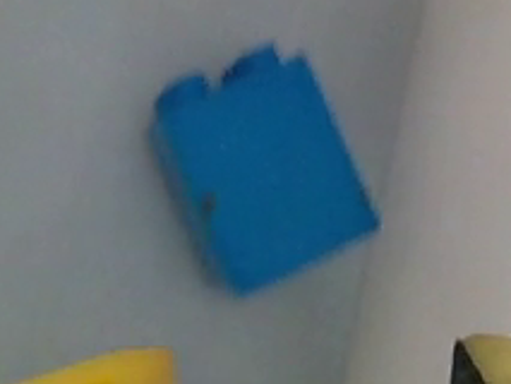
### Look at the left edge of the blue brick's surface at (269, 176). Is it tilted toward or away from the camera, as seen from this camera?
Toward.

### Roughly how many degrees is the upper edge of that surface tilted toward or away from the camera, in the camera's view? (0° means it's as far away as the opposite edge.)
0°.

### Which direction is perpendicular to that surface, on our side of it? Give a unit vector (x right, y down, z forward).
(0.15, 0.01, -0.99)

